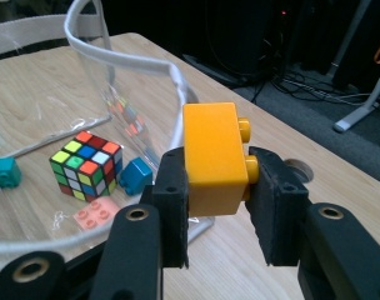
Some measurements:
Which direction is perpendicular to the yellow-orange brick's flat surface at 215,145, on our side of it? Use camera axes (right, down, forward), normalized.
(-0.02, -0.44, -0.90)
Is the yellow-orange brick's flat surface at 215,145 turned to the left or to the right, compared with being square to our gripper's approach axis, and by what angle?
1 deg left
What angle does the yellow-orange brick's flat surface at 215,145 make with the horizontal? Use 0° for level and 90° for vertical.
21 deg
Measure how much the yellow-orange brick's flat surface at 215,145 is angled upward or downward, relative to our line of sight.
27 deg up
